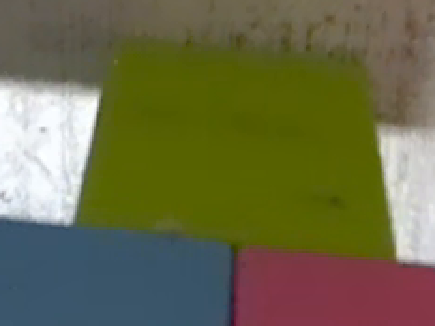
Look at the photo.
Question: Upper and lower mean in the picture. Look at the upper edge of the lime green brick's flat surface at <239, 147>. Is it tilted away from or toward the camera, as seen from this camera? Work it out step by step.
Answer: Normal (right, down, forward): [0.11, -0.85, -0.52]
Result: away

